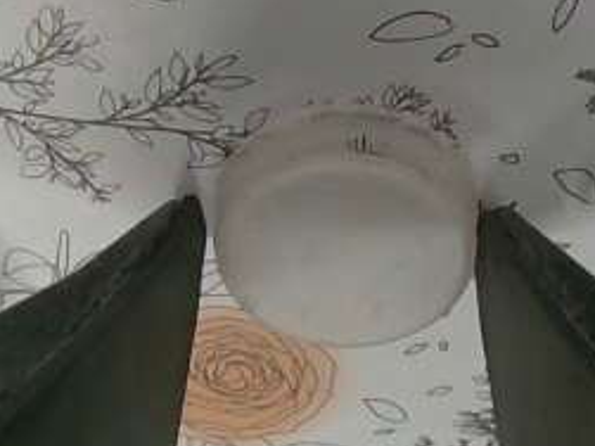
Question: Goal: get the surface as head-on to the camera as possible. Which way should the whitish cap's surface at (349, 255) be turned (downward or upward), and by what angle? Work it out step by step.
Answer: Normal (right, down, forward): [-0.05, 0.60, -0.80]
Result: Turn it 39° up.

